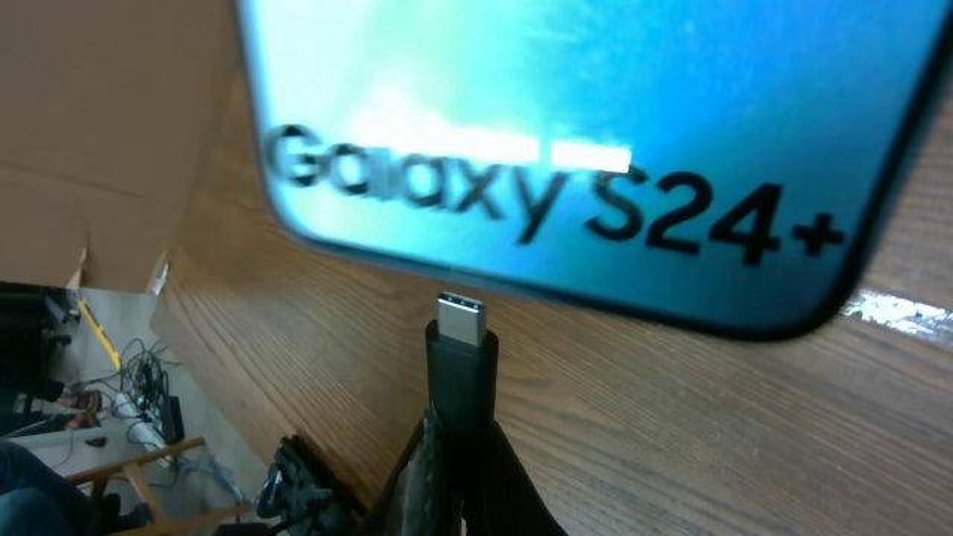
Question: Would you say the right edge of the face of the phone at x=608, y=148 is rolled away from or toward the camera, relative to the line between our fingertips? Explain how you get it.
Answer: Normal (right, down, forward): [-0.34, 0.37, -0.86]
Line between the fingertips: [1.00, 0.01, 0.00]
Result: toward

